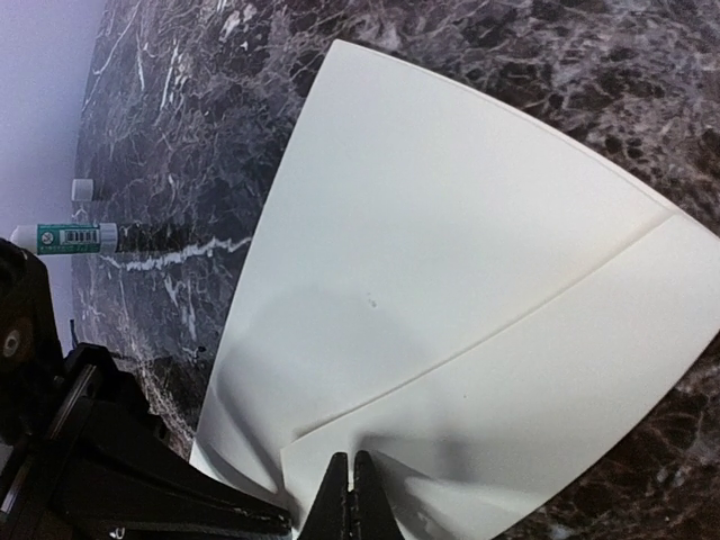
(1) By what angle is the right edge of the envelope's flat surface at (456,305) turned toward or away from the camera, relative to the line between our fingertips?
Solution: 42 degrees toward the camera
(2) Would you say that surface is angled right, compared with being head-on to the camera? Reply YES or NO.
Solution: NO
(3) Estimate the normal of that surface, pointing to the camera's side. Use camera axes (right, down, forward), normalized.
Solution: (-0.65, 0.03, -0.76)
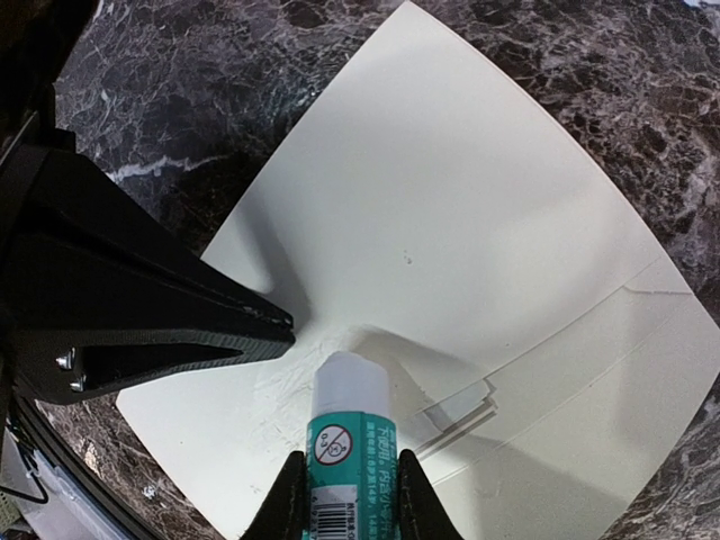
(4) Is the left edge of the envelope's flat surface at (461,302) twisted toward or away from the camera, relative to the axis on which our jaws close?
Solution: Away from the camera
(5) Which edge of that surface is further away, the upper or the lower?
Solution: The lower edge
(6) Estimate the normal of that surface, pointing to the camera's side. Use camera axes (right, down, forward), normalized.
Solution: (-0.35, 0.17, -0.92)
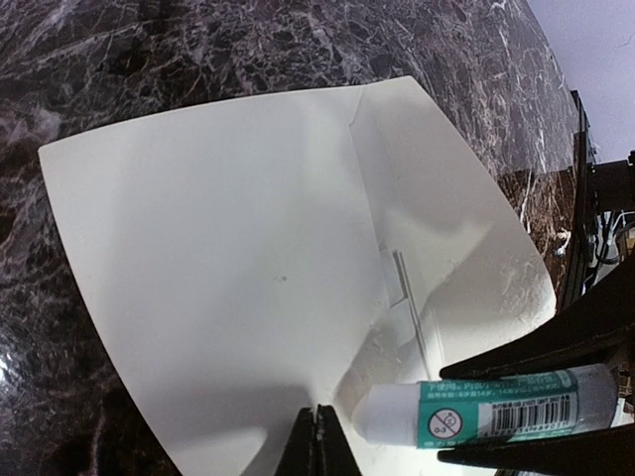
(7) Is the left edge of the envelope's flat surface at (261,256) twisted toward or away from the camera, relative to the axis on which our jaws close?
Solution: Toward the camera
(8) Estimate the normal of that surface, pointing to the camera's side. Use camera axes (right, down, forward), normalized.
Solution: (0.58, -0.08, -0.81)
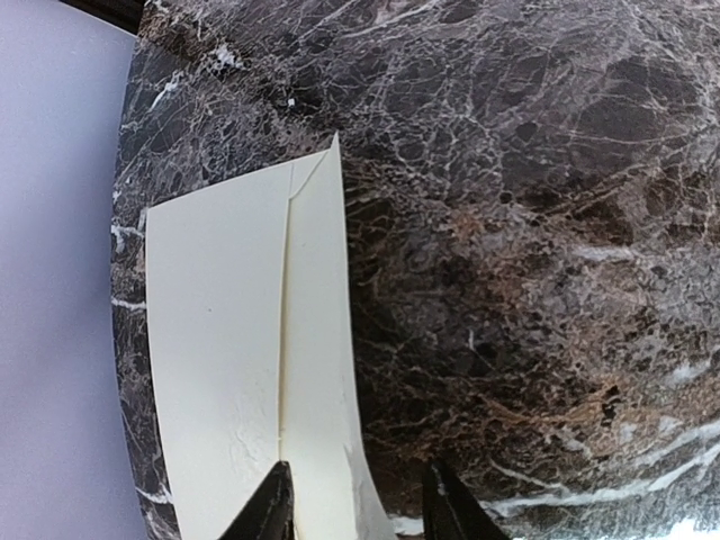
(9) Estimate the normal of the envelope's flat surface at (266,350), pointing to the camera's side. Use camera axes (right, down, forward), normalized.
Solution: (-0.43, -0.06, -0.90)
